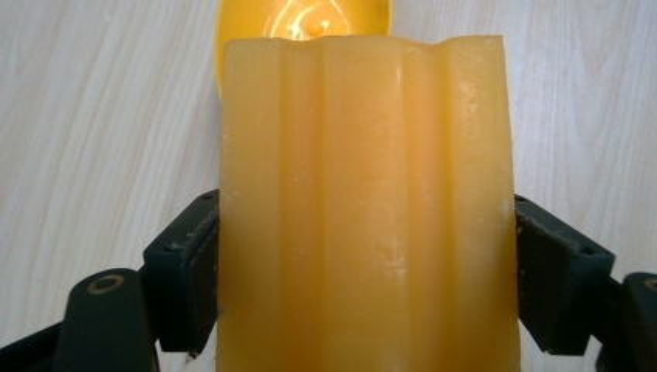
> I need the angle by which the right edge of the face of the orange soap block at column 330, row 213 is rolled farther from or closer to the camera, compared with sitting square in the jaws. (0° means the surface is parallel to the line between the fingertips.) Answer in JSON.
{"direction": "closer", "degrees": 5}
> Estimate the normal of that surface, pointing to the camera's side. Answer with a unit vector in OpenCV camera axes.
x=-0.08, y=-0.06, z=-0.99
